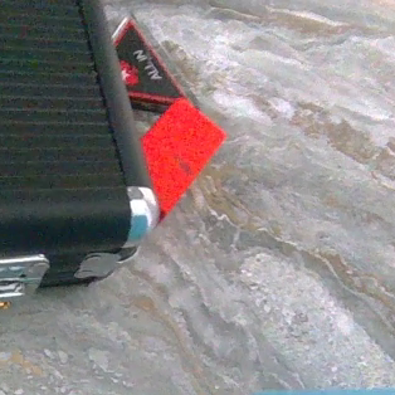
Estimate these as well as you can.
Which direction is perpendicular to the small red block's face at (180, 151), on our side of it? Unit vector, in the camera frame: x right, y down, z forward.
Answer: (0.48, -0.47, -0.74)
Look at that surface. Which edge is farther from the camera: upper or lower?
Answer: the upper edge
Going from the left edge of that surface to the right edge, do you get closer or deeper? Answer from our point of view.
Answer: deeper
